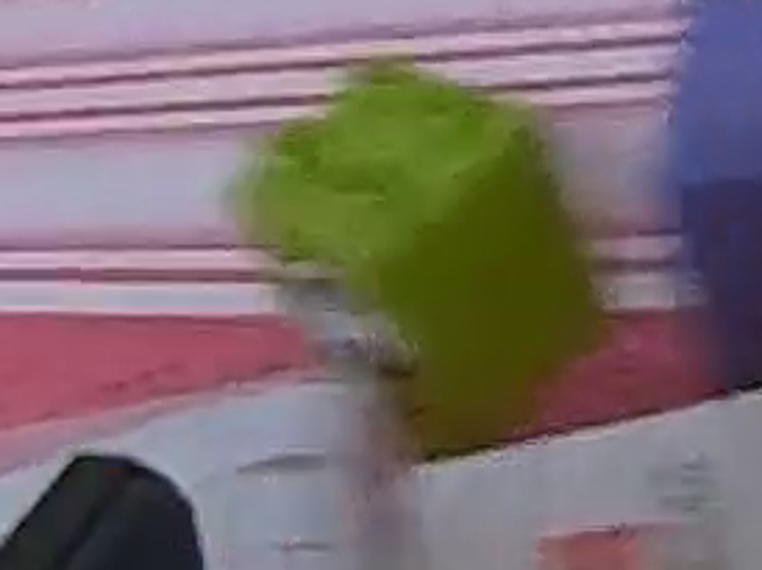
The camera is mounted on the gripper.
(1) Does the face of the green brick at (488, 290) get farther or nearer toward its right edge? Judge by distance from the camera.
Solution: farther
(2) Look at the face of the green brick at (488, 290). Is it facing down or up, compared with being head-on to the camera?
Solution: down
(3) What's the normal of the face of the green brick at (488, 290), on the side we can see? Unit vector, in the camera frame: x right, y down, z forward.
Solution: (0.56, 0.36, -0.75)
